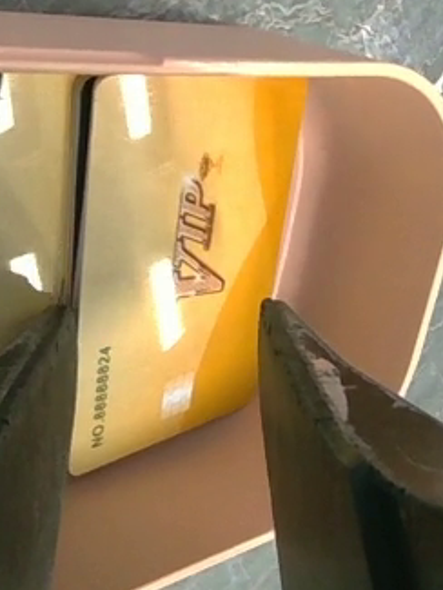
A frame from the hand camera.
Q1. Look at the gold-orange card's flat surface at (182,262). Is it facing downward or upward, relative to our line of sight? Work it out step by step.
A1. Normal (right, down, forward): [0.62, 0.42, -0.66]
Result: Down.

